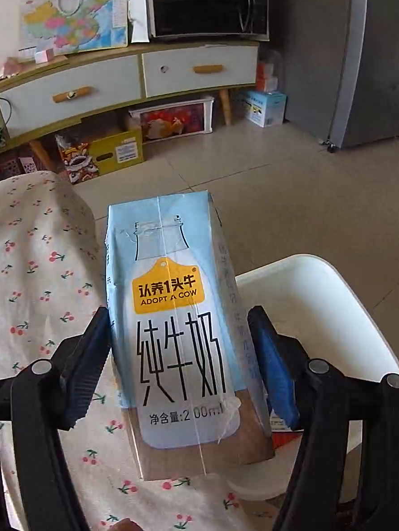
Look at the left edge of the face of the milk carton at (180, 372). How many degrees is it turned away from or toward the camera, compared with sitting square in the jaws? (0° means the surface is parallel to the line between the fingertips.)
3 degrees away
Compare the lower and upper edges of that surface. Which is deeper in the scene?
upper
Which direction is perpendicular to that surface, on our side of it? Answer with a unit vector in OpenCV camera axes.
x=0.02, y=-0.51, z=-0.86
